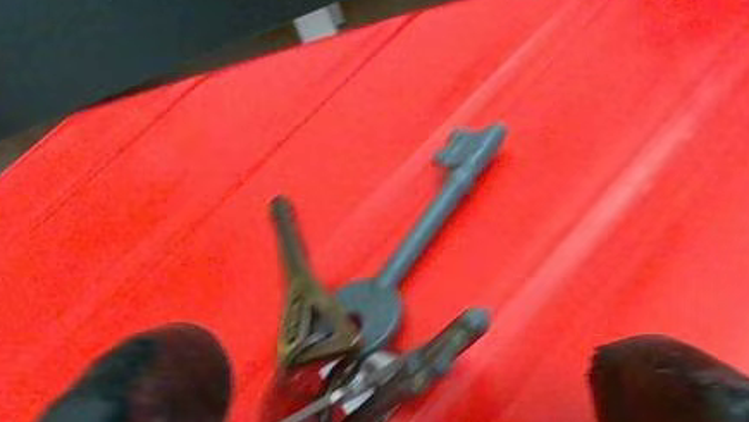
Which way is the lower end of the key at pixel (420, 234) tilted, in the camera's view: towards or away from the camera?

towards the camera

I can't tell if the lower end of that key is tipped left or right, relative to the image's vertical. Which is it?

left

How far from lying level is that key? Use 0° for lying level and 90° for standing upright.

2°

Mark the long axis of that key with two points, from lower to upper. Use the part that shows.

(349, 341) and (494, 120)

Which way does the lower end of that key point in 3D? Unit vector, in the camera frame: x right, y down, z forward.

(-0.51, 0.71, -0.49)

